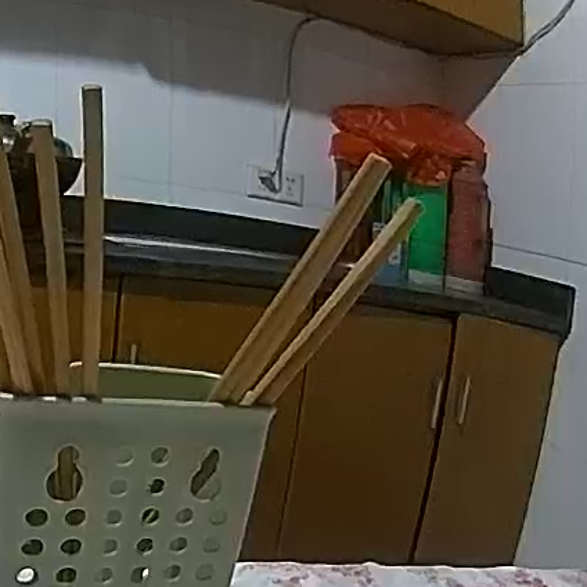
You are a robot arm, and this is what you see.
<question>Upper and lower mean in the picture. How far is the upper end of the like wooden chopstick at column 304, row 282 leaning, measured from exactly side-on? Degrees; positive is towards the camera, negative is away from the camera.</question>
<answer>7</answer>
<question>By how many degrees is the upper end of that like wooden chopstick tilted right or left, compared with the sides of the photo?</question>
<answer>right by 33 degrees</answer>
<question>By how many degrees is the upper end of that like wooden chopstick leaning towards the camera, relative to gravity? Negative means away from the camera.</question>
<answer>5</answer>
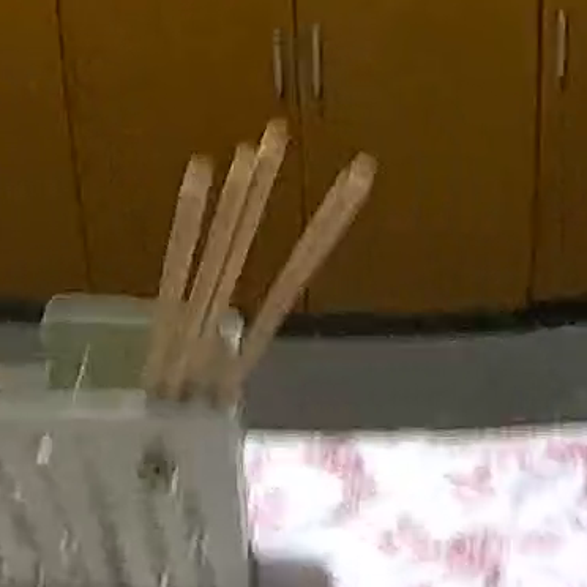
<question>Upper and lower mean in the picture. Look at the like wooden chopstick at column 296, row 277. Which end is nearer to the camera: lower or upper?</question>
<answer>the upper end</answer>
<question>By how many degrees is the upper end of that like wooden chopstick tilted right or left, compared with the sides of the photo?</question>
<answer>right by 32 degrees</answer>
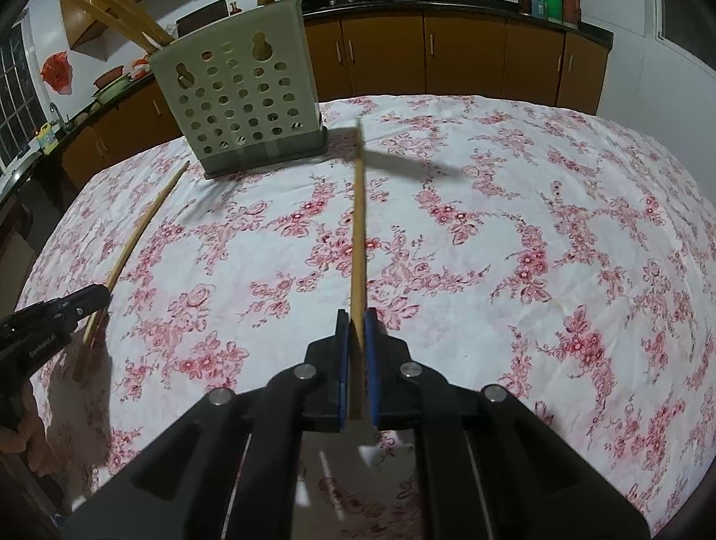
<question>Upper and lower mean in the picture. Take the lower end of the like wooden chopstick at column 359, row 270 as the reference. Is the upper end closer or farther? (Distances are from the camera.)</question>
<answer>farther</answer>
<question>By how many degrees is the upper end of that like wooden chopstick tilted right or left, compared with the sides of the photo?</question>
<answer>0 degrees</answer>
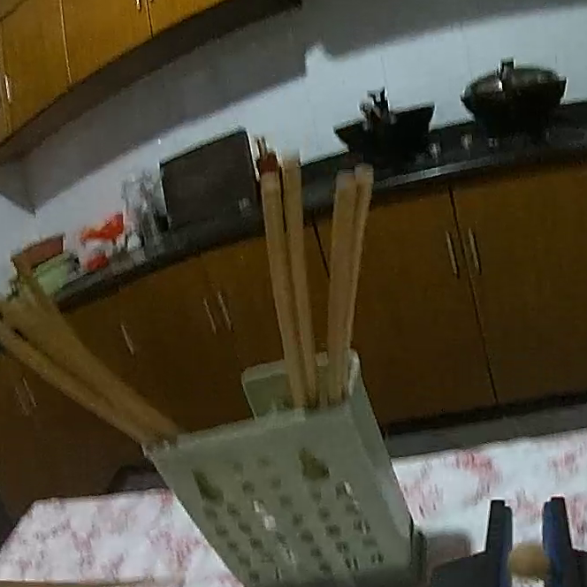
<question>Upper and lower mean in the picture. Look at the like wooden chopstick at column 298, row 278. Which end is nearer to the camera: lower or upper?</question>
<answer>the upper end</answer>
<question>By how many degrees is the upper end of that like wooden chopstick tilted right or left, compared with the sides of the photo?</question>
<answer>left by 6 degrees</answer>
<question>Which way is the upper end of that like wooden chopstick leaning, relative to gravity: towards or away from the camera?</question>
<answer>towards the camera</answer>
